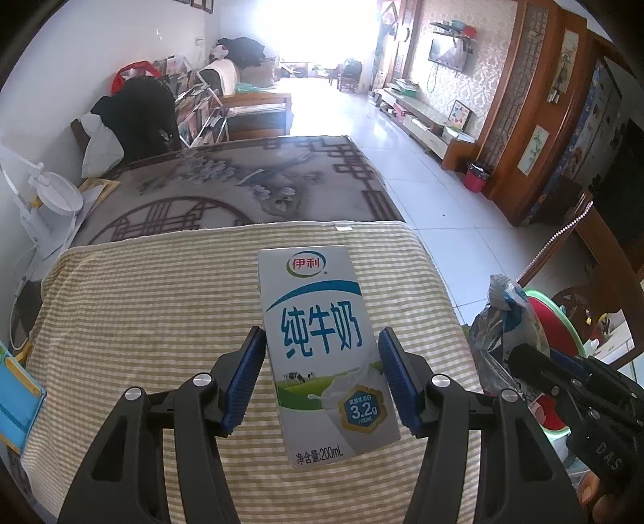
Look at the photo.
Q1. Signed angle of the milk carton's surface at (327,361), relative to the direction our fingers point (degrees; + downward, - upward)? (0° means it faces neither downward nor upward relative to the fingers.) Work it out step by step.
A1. Normal (right, down, forward): (0.17, -0.50, -0.85)
Fingers: (-0.01, -0.23, 0.97)
Result: -44

